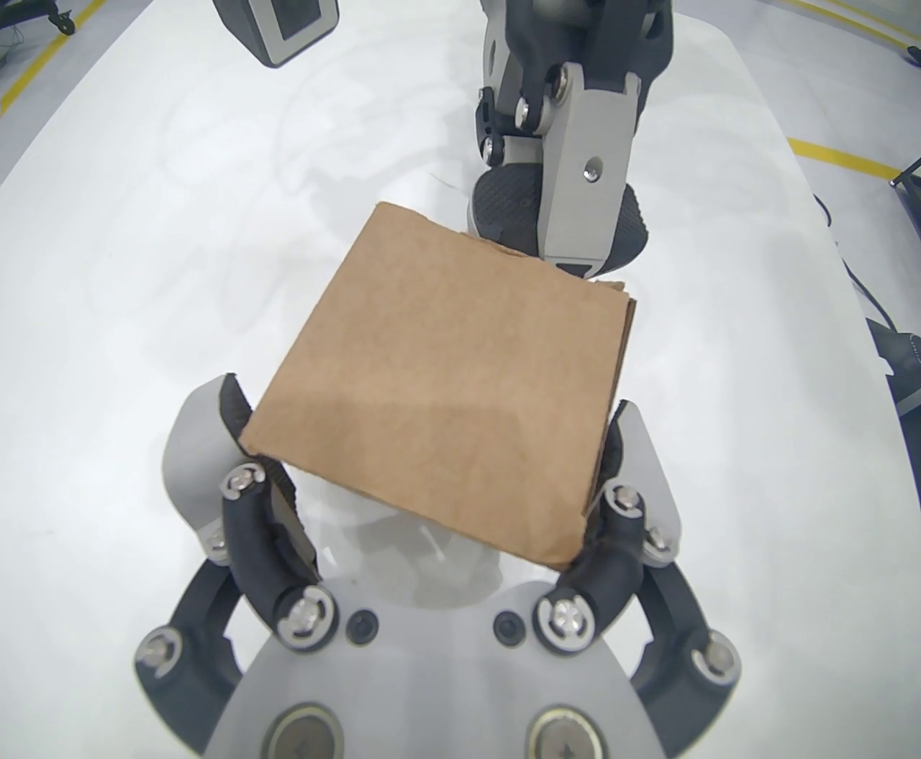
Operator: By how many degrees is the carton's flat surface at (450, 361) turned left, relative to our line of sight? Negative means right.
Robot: -5
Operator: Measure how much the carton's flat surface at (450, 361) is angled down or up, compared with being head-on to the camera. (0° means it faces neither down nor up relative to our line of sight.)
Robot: up by 19 degrees
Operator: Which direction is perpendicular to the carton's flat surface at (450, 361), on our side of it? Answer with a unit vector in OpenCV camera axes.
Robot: x=0.12, y=-0.27, z=-0.95
